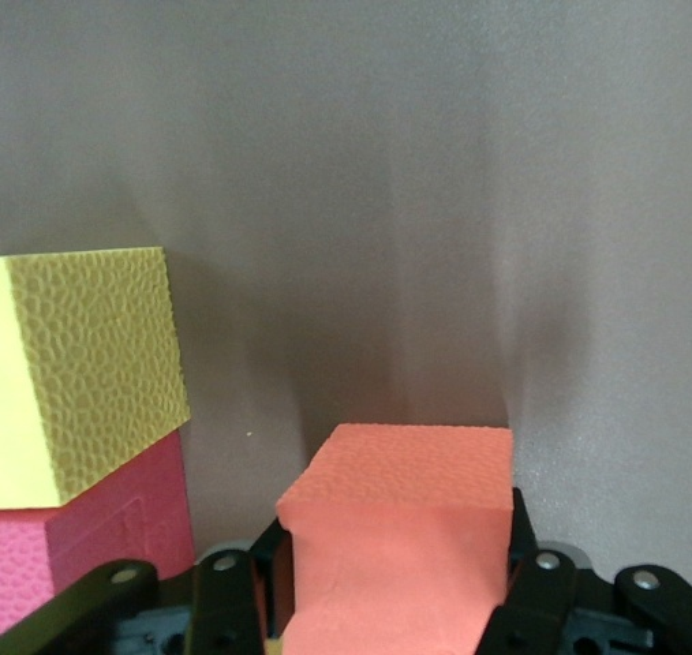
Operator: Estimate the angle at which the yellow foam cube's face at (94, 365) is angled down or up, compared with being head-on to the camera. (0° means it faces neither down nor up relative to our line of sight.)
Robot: 3° up
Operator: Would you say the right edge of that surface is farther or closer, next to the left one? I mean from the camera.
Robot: farther
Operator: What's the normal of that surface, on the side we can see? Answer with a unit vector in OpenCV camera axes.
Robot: (0.97, -0.06, -0.25)
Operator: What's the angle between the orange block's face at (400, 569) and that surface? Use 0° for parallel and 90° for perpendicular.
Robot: 89°
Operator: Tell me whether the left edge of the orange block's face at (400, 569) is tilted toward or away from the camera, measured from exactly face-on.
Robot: away from the camera
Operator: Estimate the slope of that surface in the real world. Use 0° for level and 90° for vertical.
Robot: 2°
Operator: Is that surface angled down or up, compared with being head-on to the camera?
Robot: down
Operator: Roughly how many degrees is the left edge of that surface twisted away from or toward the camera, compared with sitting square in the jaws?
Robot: 5° away from the camera
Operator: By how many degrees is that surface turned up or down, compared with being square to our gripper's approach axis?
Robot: 5° down
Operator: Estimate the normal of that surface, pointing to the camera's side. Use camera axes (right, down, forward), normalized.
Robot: (-0.25, 0.16, -0.95)
